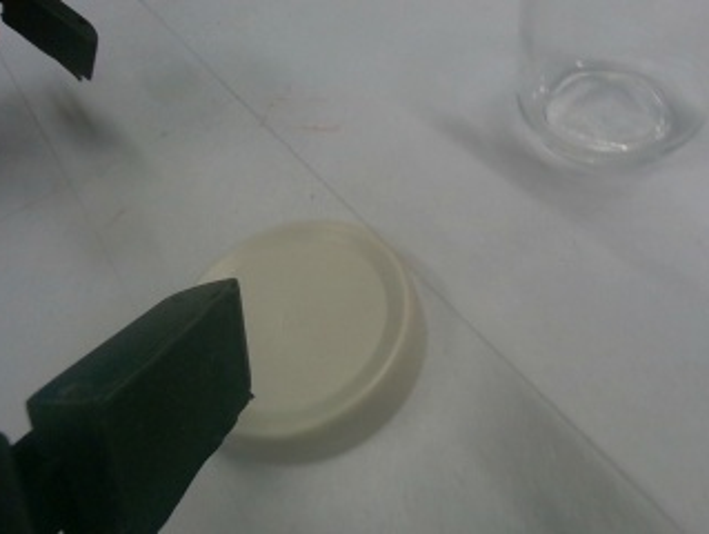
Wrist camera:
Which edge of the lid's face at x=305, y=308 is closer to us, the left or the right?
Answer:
Right.
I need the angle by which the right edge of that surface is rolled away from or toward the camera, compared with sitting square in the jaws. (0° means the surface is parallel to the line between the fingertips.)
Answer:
Toward by 5 deg.
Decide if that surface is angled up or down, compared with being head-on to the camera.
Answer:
Up.
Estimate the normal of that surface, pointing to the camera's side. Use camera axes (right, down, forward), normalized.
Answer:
x=-0.22, y=-0.58, z=-0.79
